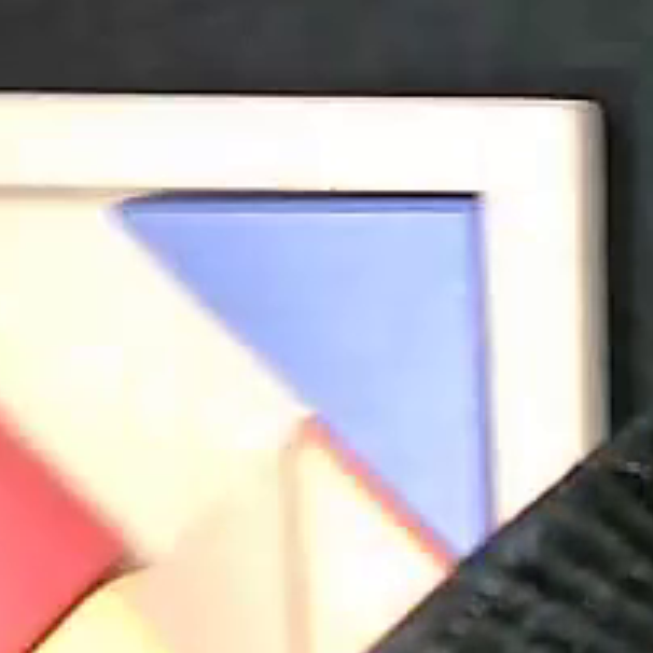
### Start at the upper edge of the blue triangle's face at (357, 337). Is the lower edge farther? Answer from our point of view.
yes

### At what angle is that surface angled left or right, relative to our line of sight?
27° left

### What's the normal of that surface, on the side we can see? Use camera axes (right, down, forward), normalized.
[-0.45, 0.23, -0.86]

